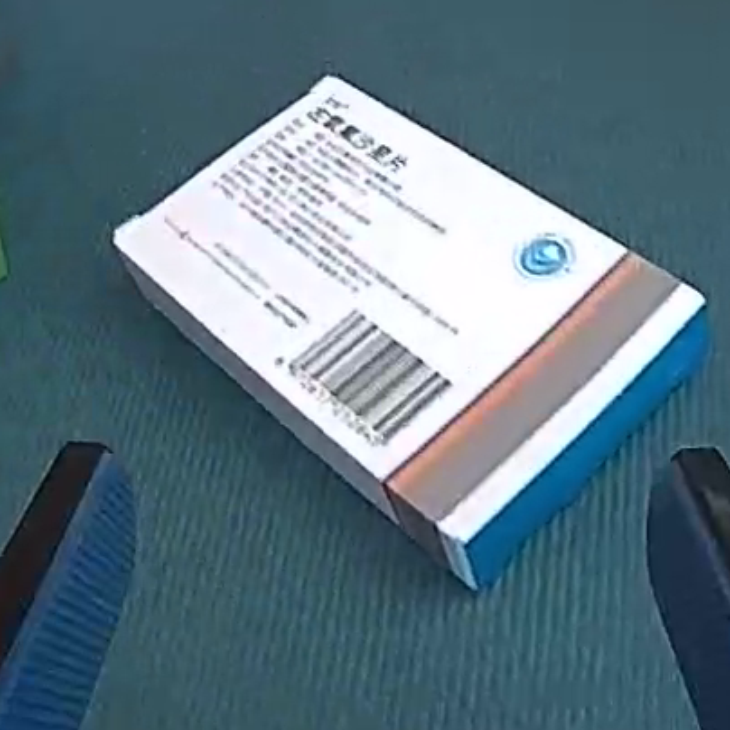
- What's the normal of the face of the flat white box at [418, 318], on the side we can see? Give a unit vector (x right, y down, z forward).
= (-0.18, -0.56, -0.81)
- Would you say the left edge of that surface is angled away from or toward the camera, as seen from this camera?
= Away.
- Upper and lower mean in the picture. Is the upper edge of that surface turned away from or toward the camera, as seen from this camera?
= Away.
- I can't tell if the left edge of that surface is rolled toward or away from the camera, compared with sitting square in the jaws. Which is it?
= Away.
